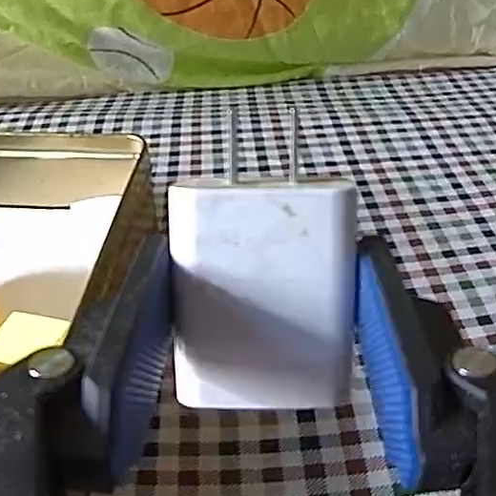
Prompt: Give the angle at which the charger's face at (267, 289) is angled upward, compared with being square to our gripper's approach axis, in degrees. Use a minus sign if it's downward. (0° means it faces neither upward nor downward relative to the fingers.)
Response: 14

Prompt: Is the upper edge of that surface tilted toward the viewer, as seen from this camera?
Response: Yep.

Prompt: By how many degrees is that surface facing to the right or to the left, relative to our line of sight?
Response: 2 degrees left.

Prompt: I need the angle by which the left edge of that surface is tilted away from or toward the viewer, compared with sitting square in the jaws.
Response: 3 degrees away.

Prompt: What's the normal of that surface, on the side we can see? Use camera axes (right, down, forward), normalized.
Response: [-0.06, 0.26, -0.96]

